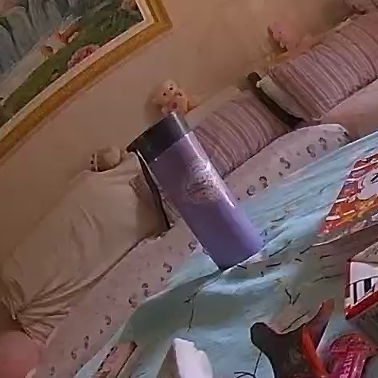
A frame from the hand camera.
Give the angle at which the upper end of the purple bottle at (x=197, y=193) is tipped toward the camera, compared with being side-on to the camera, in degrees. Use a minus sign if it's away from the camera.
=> 4
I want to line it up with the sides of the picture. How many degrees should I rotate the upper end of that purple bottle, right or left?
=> Turn it right by 33 deg
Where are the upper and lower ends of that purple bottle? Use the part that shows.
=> (x=154, y=123) and (x=244, y=261)
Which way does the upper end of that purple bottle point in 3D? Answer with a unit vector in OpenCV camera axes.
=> (-0.59, -0.81, -0.05)
